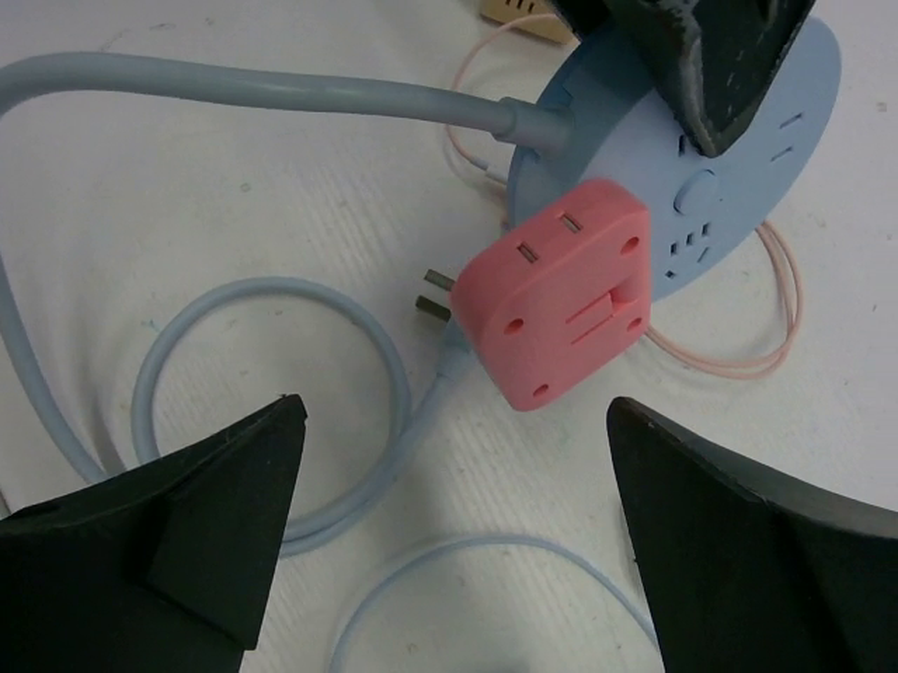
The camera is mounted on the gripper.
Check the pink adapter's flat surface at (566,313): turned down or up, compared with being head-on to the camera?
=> Down
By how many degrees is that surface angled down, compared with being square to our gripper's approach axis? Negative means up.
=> -4
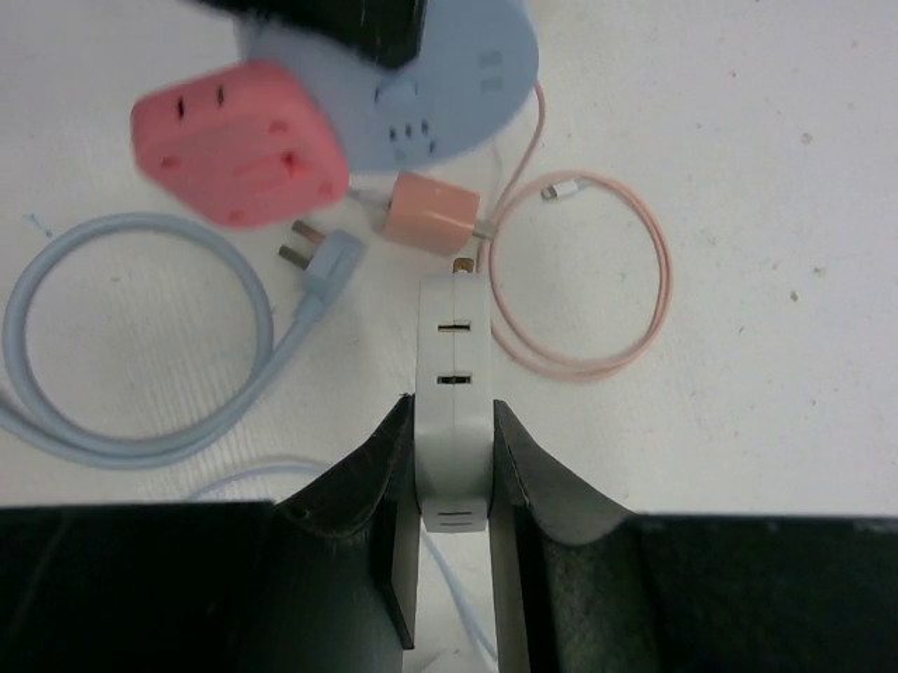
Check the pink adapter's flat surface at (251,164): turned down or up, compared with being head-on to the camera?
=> Down
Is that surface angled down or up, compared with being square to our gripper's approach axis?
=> Down
